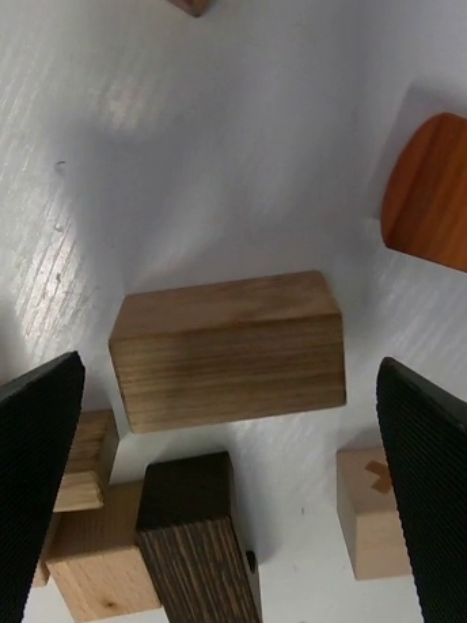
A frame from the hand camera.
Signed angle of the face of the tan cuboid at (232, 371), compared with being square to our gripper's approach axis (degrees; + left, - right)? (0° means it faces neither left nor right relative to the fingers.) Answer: -4
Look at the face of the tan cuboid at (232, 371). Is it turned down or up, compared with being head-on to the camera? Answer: Down
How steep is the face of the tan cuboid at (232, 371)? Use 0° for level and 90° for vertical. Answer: 1 degree
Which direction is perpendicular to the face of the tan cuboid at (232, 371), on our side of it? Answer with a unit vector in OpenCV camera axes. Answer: x=0.02, y=0.41, z=-0.91
